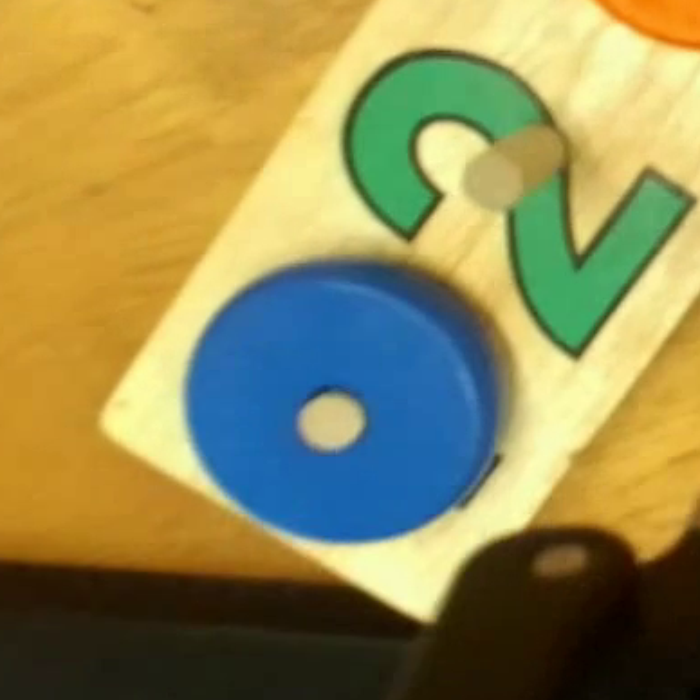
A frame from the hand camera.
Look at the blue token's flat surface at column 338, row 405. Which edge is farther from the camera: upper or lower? the lower edge
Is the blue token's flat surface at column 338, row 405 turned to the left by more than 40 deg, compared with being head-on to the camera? no
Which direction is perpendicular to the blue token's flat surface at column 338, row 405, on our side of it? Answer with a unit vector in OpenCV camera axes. [-0.38, 0.30, -0.88]
